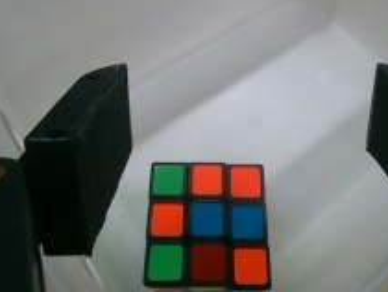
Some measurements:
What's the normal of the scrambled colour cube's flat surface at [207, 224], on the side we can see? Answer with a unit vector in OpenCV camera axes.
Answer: [-0.03, -0.36, -0.93]
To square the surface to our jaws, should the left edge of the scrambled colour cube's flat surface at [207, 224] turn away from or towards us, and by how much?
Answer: turn it away from us by 1 degree
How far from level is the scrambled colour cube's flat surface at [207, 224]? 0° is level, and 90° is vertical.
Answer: 2 degrees
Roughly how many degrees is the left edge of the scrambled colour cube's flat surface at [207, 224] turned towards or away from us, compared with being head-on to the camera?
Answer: 0 degrees
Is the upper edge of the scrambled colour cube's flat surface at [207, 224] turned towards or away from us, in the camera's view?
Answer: away
